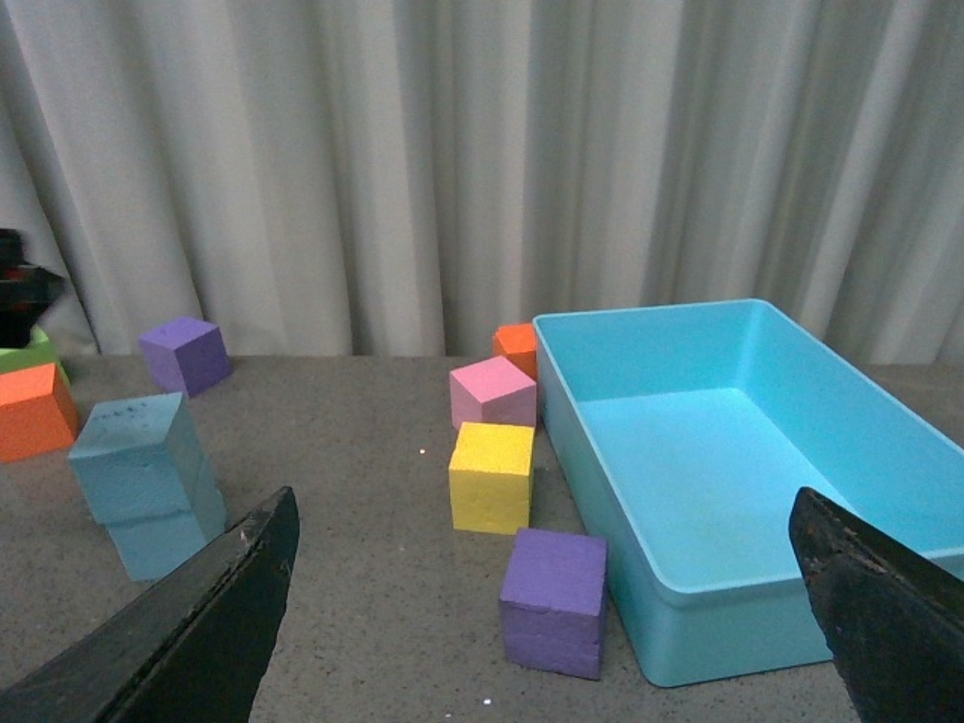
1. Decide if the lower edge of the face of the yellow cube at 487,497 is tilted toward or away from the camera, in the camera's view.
Away
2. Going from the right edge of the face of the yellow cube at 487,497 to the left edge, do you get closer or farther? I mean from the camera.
Farther
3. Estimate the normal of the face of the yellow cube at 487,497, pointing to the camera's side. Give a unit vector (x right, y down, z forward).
[-0.18, 0.54, -0.82]
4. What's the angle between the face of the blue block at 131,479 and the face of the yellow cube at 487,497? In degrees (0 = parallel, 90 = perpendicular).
25 deg
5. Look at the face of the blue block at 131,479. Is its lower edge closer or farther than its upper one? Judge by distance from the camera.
Farther
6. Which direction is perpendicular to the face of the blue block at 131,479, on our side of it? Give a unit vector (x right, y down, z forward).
[0.25, 0.51, -0.82]
